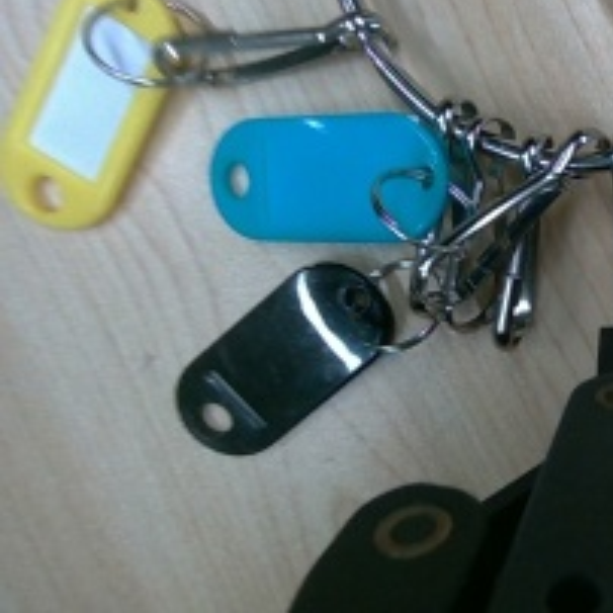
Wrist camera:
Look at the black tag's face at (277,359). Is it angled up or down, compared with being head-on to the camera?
Down
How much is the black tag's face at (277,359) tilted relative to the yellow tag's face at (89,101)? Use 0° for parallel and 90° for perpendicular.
2 deg
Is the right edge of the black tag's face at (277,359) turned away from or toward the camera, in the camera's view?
Toward the camera
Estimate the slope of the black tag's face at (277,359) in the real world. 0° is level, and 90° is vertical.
2 deg
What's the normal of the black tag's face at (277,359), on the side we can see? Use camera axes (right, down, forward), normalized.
[-0.43, 0.25, -0.87]
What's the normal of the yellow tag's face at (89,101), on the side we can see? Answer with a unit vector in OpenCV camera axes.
[-0.43, 0.22, -0.87]
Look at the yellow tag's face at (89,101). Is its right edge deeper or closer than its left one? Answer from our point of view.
Closer
